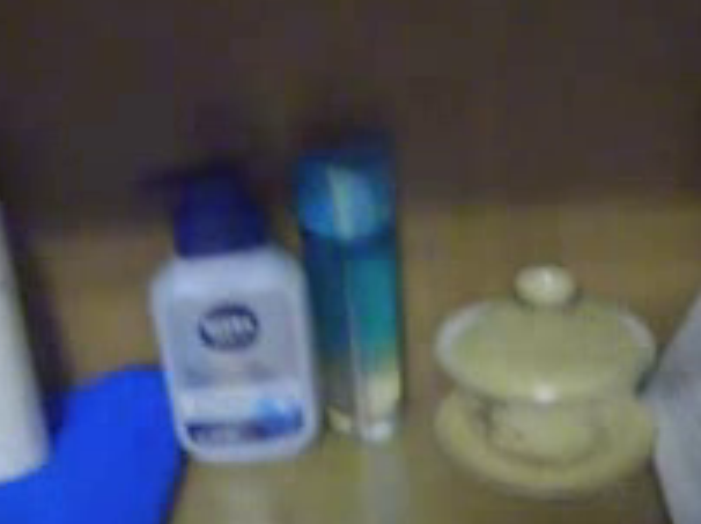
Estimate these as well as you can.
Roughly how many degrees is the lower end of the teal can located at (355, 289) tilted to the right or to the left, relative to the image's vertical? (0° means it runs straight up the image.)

to the right by 7°

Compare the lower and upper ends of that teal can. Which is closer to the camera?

the upper end

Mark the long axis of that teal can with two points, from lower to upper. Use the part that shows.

(372, 443) and (337, 135)

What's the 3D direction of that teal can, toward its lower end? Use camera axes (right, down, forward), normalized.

x=0.09, y=0.90, z=0.43

